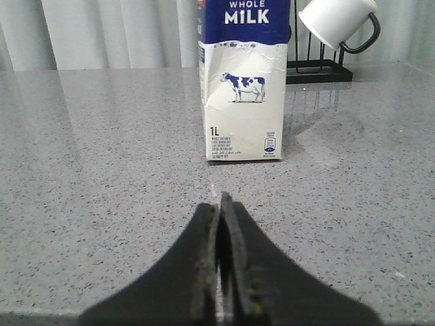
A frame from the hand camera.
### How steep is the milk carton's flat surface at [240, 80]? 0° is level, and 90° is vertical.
88 degrees.

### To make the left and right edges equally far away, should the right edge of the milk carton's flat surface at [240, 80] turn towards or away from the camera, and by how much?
Turn it 3 degrees towards the camera.

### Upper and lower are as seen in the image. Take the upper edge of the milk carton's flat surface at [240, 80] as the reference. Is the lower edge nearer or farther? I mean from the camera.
Farther.

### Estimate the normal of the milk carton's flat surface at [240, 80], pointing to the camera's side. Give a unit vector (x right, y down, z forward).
[0.00, 0.44, -0.90]

